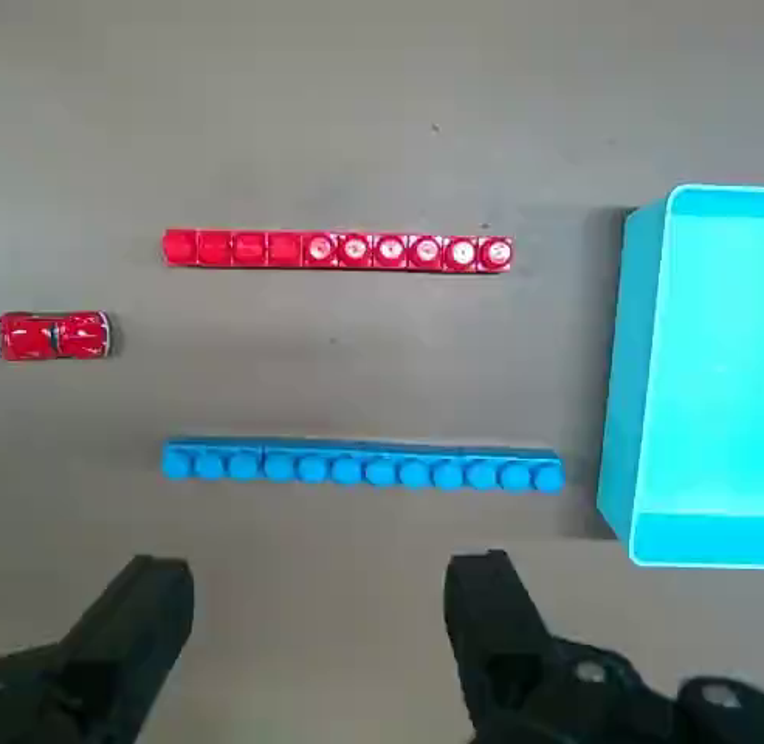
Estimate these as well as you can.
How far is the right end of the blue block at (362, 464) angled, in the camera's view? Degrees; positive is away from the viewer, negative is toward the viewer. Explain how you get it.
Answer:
Ends: right (563, 472); left (162, 456)
Axis, left to right (right, down, forward): [1.00, 0.05, 0.06]
Result: 2
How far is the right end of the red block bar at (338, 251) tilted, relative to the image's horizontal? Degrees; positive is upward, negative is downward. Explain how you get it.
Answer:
Ends: right (512, 255); left (162, 248)
Result: -1
